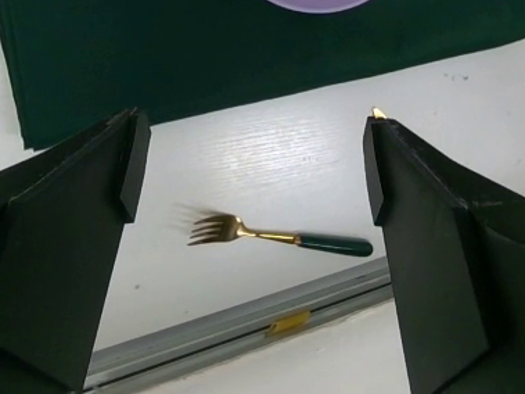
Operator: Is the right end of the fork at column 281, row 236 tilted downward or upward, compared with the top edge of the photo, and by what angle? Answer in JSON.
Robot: {"direction": "down", "degrees": 8}
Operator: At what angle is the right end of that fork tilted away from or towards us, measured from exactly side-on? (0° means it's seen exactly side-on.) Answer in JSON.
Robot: {"direction": "away", "degrees": 30}
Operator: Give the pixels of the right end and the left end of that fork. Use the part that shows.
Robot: column 372, row 250 and column 192, row 223
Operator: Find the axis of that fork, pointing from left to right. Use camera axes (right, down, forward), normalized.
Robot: [0.88, 0.16, 0.45]
